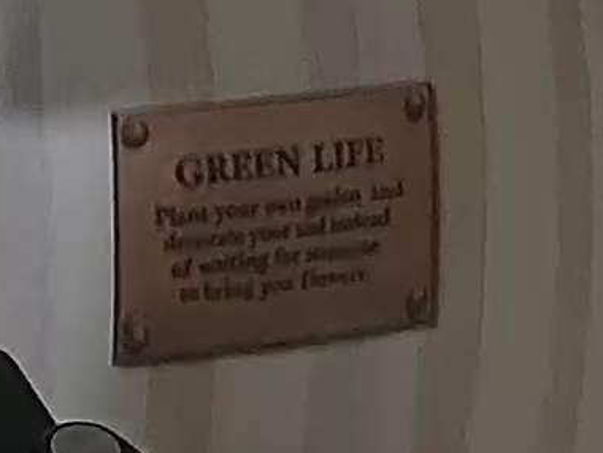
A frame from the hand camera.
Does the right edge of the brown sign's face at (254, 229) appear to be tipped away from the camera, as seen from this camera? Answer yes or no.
yes
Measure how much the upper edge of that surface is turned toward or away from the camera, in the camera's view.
toward the camera by 4°
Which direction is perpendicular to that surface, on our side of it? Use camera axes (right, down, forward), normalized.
x=0.37, y=0.07, z=-0.93
